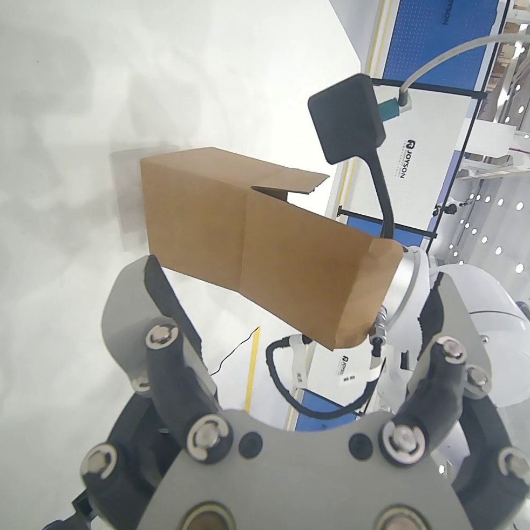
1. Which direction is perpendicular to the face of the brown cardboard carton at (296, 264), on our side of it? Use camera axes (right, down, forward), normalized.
x=-0.62, y=0.32, z=-0.72
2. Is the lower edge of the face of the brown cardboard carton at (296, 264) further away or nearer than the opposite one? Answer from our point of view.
Further away
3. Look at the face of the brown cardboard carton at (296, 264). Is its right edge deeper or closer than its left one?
Closer
